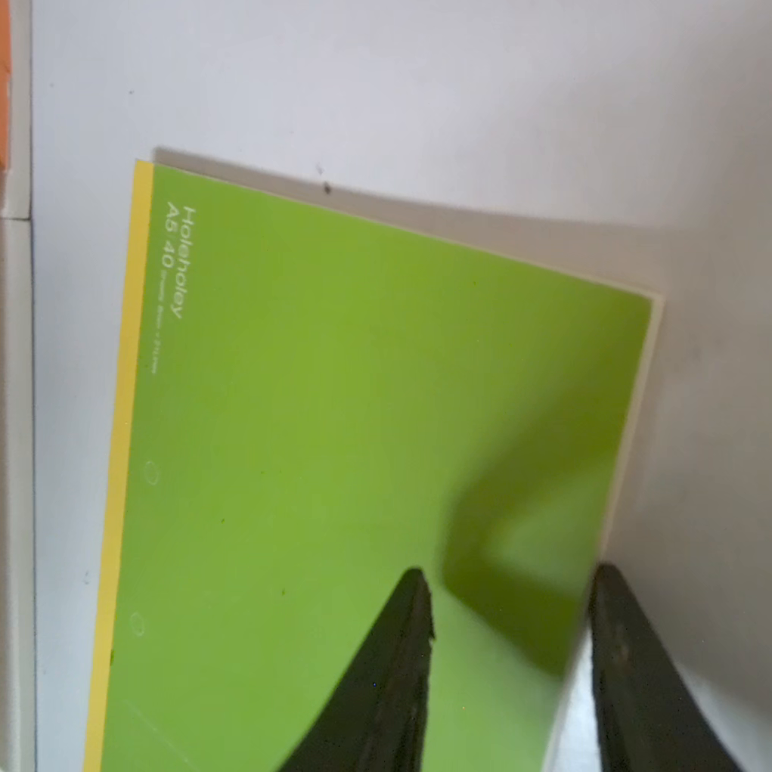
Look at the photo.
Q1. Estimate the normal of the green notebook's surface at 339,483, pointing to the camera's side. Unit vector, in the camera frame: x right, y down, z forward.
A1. (-0.58, 0.17, -0.80)

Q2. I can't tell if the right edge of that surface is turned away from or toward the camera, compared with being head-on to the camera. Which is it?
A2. toward

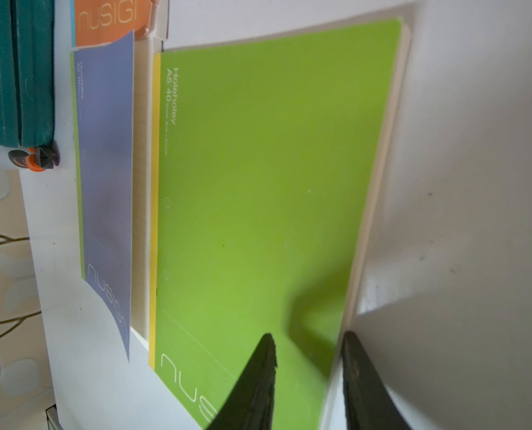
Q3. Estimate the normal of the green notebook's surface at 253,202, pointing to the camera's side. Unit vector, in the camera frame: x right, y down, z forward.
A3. (-0.64, 0.12, -0.76)

